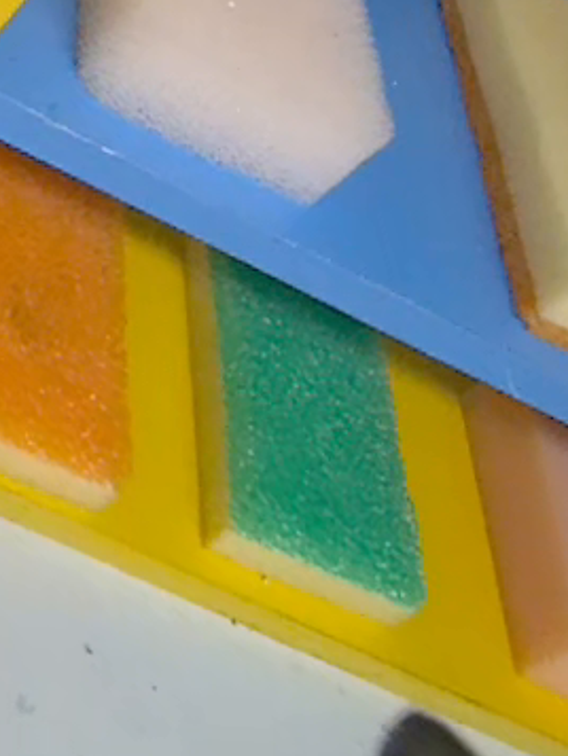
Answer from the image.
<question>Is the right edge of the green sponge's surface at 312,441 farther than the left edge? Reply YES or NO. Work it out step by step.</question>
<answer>Normal (right, down, forward): x=0.60, y=-0.47, z=-0.65
Result: YES</answer>
